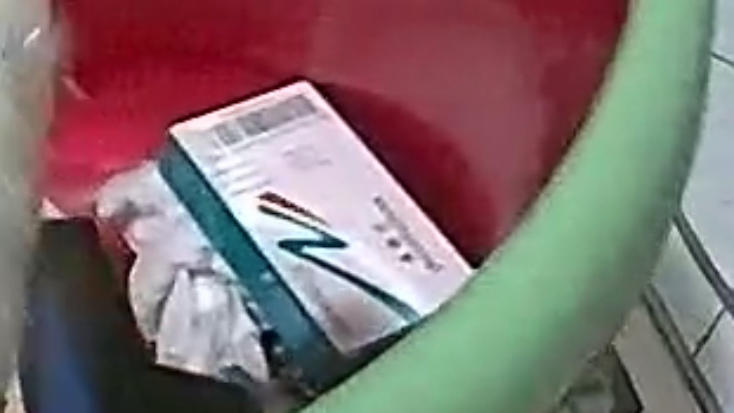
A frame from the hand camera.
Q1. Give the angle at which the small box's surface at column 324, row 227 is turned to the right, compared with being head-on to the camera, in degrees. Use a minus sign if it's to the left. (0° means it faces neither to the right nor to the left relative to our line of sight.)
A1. 12

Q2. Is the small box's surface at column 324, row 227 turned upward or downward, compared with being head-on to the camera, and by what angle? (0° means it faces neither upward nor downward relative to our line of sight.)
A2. 38° up

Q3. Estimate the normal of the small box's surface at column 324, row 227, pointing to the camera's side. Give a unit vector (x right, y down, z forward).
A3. x=0.19, y=-0.61, z=-0.77

